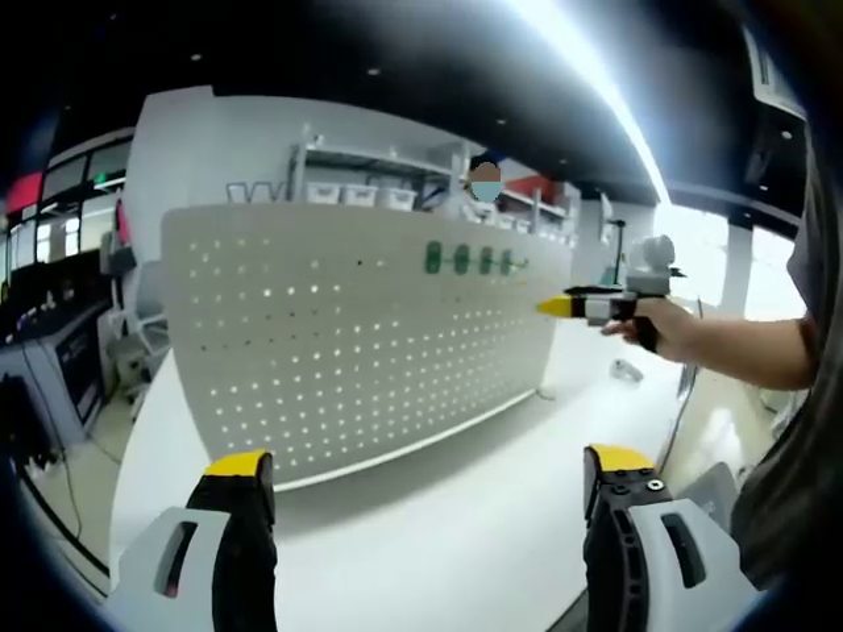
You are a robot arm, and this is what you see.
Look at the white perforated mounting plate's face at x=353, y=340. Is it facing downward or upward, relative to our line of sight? Down.
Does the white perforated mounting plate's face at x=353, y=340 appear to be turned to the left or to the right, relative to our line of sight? Right.
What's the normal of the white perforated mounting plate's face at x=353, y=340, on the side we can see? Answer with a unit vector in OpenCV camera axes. (0.57, 0.27, -0.77)
